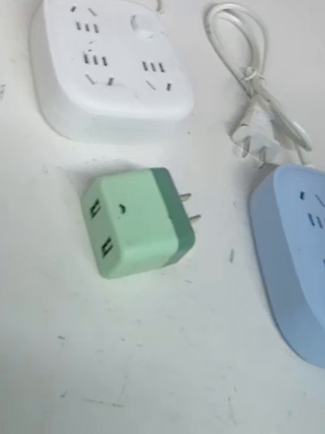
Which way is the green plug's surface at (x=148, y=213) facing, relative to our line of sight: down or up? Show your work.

Normal (right, down, forward): [0.45, -0.44, -0.78]
Result: Up

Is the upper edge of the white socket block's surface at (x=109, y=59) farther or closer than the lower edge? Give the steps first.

Normal (right, down, forward): [0.49, -0.45, -0.75]
Result: Farther

